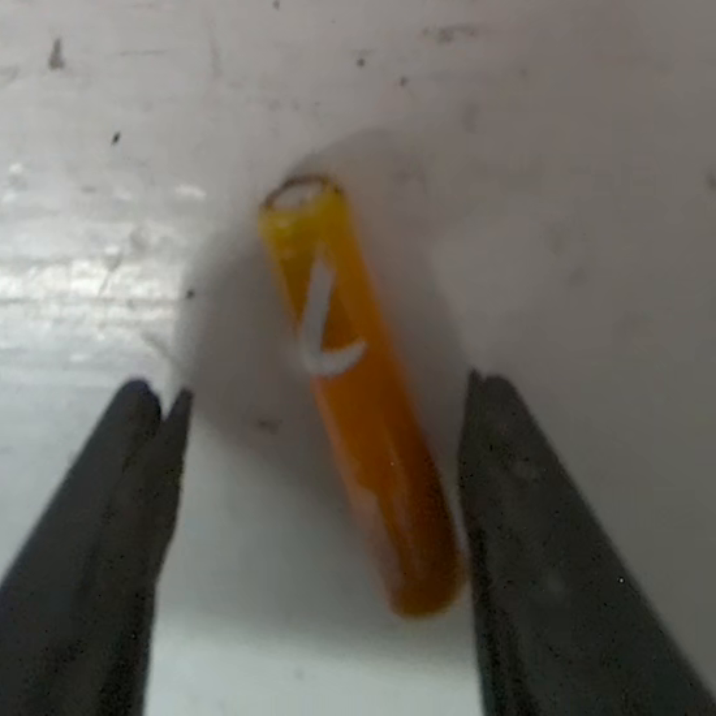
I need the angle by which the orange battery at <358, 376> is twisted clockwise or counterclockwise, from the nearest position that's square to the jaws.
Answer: 22 degrees counterclockwise
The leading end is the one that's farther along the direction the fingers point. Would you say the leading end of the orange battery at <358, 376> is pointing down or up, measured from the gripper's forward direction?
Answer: up
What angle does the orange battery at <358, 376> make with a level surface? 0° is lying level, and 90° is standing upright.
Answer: 2 degrees
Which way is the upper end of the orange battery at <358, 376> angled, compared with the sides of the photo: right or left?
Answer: left
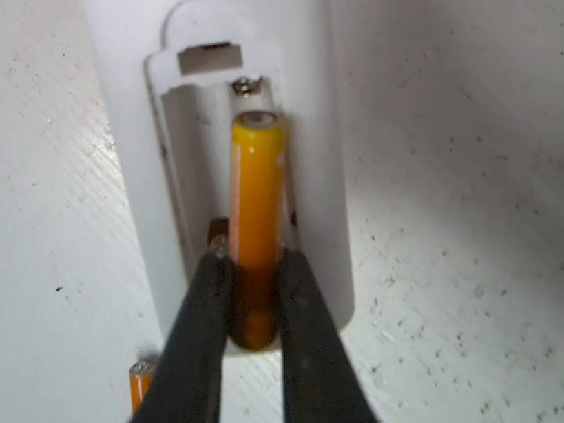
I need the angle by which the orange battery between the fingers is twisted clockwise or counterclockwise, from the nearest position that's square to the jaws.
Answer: 3 degrees clockwise
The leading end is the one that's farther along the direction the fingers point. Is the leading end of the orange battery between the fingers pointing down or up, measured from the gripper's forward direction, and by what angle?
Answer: 70 degrees up
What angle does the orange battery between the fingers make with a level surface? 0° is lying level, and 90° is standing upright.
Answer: 14 degrees
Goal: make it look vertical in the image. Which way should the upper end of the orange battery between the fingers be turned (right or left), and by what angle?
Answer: turn it 2 degrees left
